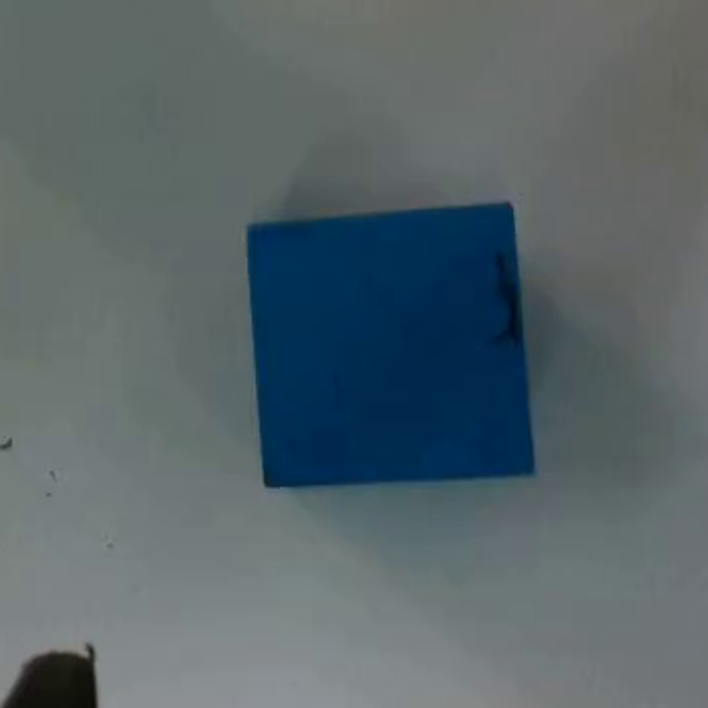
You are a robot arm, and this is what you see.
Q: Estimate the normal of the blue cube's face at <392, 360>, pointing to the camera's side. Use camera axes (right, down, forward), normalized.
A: (0.03, -0.13, -0.99)
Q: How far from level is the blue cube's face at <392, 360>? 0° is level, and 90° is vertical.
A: 1°
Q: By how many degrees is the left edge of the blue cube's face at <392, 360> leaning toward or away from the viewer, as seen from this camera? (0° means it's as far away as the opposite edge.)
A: 4° toward the viewer
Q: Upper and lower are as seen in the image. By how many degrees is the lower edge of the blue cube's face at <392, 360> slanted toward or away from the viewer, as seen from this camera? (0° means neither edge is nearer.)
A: 7° toward the viewer
